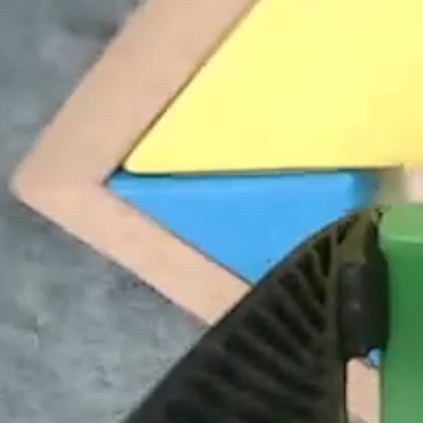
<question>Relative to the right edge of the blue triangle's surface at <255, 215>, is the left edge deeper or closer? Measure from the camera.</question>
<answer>Deeper</answer>
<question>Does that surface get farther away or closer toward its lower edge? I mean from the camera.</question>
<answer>Farther away</answer>
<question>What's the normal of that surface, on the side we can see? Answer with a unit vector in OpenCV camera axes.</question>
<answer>x=-0.29, y=0.56, z=-0.77</answer>
